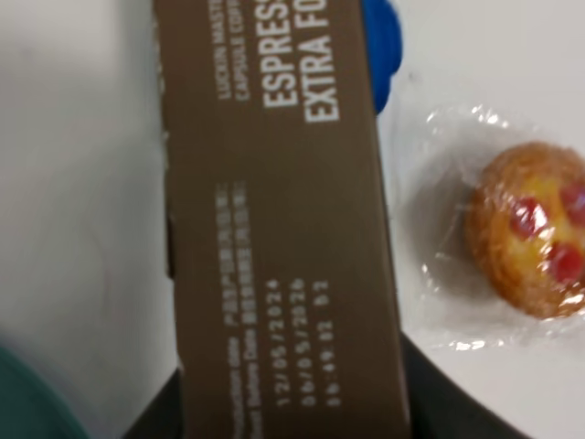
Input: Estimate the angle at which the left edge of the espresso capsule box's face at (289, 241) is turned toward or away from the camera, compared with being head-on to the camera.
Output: Away by 1 degree.
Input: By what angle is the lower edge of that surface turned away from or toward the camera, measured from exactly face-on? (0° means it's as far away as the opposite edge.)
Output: Toward by 2 degrees.
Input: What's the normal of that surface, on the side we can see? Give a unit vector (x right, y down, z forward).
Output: x=0.00, y=-0.07, z=-1.00
